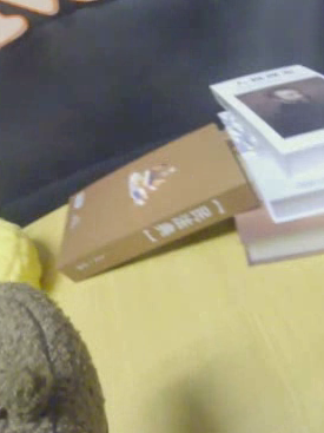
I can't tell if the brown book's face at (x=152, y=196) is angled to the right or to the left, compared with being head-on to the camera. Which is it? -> Left
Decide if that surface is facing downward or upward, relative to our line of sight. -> Up
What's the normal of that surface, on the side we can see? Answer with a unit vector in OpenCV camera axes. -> (-0.50, -0.65, -0.57)
